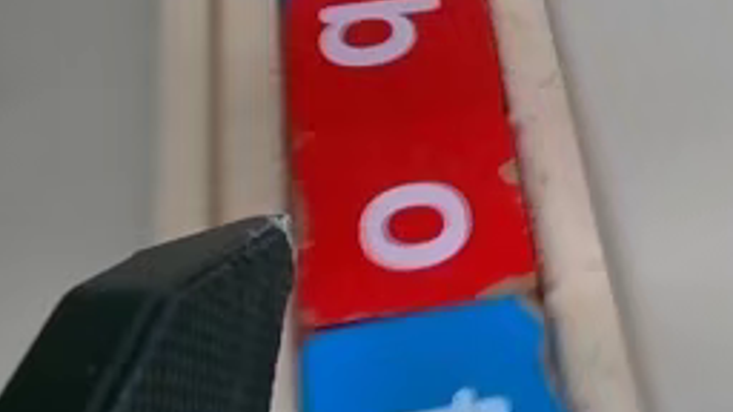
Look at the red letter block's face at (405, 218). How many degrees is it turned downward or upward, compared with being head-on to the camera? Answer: upward by 35 degrees
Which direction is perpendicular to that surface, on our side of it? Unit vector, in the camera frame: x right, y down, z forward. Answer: x=-0.14, y=-0.58, z=-0.80
